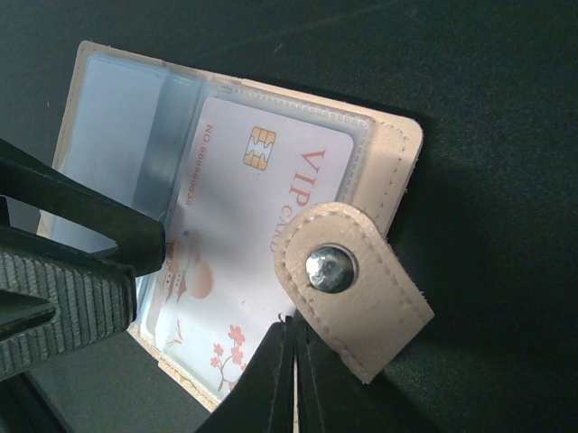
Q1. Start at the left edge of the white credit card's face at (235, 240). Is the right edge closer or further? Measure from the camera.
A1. closer

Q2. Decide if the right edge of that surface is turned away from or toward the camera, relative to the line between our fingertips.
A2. toward the camera

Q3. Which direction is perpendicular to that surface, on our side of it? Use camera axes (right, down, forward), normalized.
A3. (-0.52, -0.02, -0.86)

